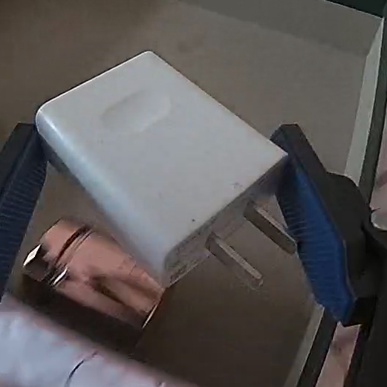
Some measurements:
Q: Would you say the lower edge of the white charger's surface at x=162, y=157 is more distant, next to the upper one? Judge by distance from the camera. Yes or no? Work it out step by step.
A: Normal (right, down, forward): x=0.04, y=-0.47, z=-0.88
Result: No.
